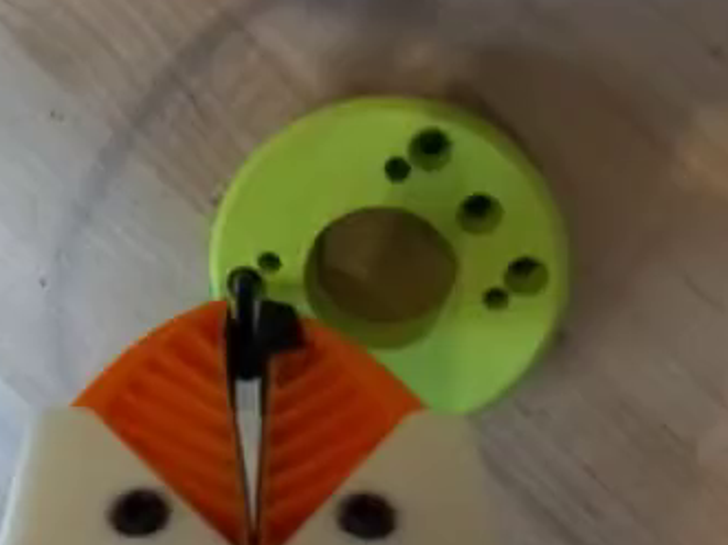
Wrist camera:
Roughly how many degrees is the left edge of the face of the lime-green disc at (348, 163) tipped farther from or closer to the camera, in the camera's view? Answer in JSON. {"direction": "farther", "degrees": 4}
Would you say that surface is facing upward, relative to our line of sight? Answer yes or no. no
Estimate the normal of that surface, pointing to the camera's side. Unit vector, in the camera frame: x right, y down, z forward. [-0.04, 0.29, -0.95]
